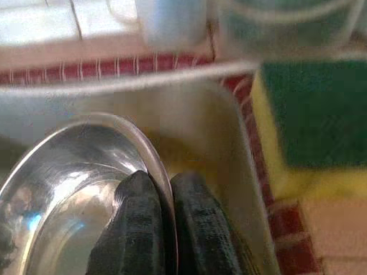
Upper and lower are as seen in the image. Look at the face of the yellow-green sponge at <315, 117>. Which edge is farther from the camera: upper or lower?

Upper

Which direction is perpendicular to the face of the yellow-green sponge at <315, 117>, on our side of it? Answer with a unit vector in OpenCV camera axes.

x=-0.03, y=-0.72, z=-0.70

